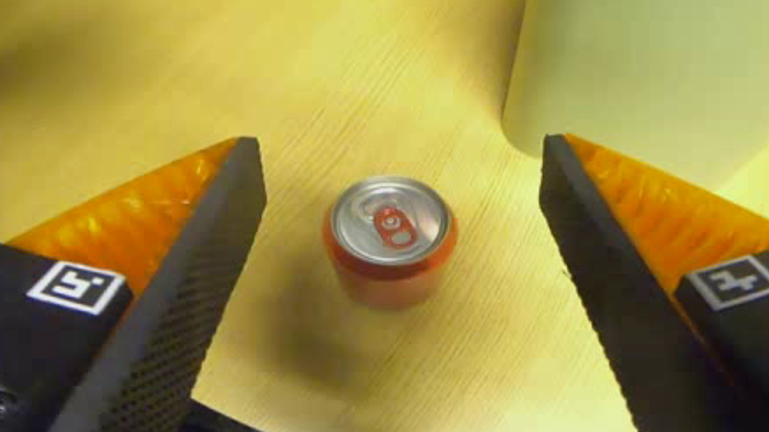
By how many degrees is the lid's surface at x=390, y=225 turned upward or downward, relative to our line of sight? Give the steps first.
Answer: Normal (right, down, forward): x=0.00, y=-0.28, z=-0.96
Result: 15 degrees up.
